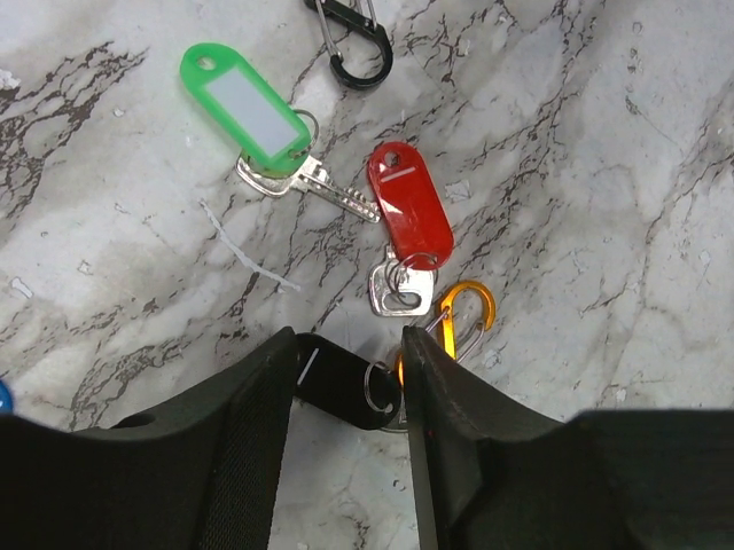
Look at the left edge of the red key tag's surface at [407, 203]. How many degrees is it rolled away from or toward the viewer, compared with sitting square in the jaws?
12° toward the viewer
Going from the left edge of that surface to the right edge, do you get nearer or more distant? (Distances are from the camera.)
more distant
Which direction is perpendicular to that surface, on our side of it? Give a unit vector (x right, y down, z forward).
x=0.20, y=-0.06, z=-0.98
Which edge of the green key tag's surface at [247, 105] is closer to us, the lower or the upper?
the lower edge
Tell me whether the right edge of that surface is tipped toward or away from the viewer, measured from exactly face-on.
away from the viewer
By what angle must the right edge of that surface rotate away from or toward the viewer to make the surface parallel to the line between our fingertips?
turn it 20° toward the viewer
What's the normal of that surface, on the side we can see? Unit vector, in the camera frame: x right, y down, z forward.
x=0.34, y=-0.20, z=-0.92
